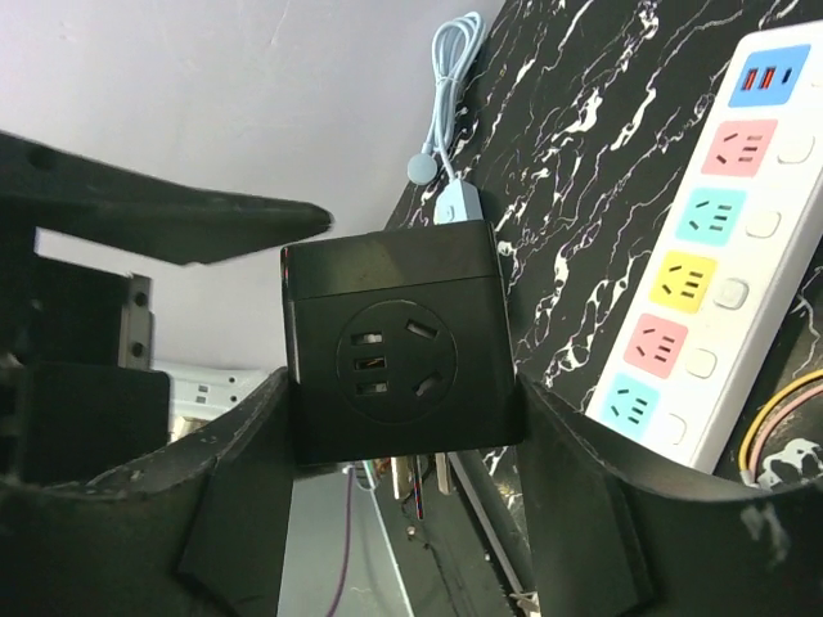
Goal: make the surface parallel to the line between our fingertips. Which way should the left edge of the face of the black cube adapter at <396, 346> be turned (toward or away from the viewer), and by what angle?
turn it toward the viewer by 4 degrees
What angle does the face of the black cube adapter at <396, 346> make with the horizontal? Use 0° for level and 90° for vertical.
52 degrees
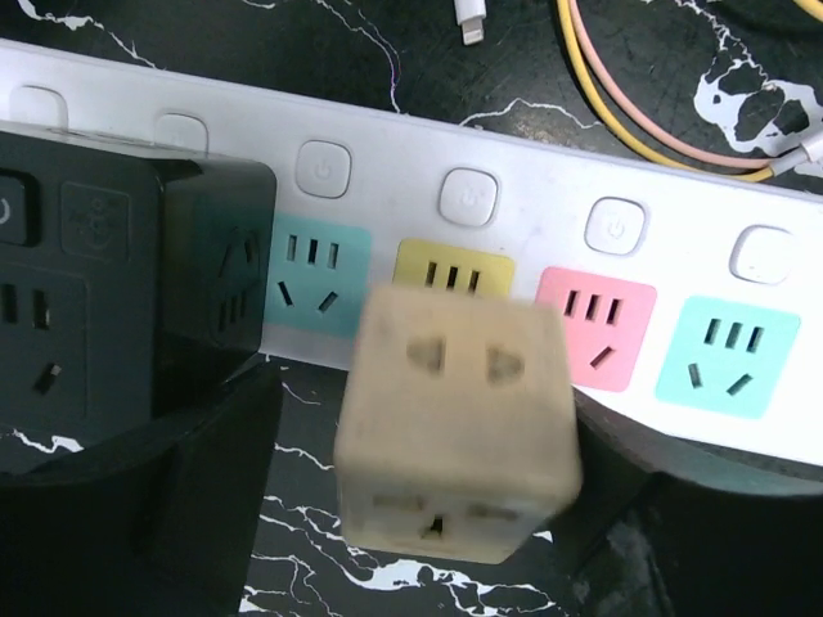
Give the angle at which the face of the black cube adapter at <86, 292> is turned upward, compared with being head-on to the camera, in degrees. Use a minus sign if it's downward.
-17
